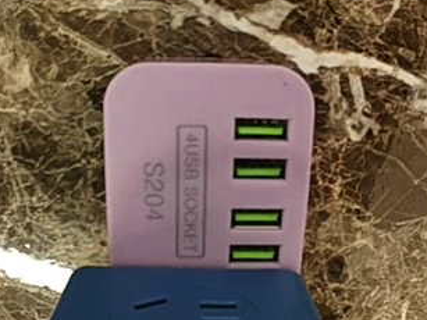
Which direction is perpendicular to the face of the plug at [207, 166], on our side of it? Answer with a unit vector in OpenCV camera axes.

(-0.01, 0.19, -0.98)

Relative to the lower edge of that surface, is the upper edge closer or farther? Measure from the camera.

closer

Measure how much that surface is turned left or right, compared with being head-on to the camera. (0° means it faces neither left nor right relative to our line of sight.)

1° left

